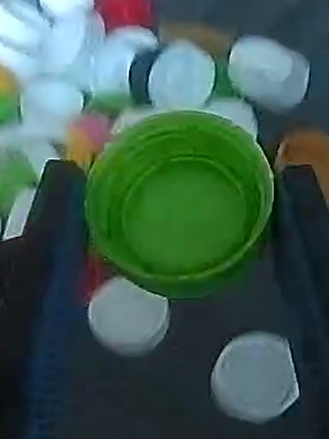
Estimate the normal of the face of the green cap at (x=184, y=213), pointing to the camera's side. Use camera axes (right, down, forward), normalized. (-0.15, -0.05, -0.99)
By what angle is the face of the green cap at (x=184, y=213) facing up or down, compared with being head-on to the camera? Up by 3°.
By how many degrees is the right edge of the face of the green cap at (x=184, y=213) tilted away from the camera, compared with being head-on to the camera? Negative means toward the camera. -7
